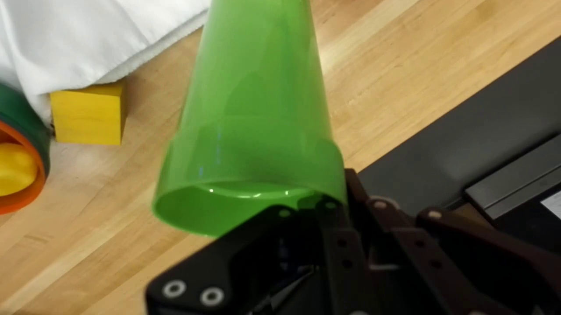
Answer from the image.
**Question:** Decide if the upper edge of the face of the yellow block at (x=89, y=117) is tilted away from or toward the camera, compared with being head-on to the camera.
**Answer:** Toward

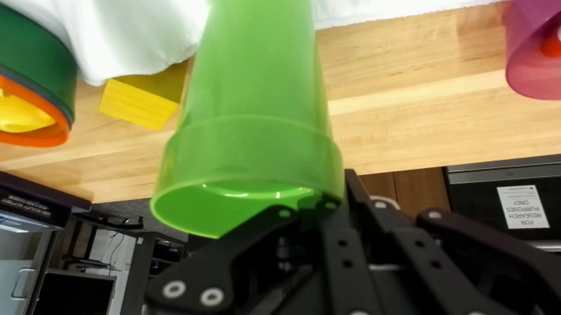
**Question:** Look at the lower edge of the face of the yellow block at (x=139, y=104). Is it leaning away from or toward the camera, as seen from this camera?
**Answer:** Away

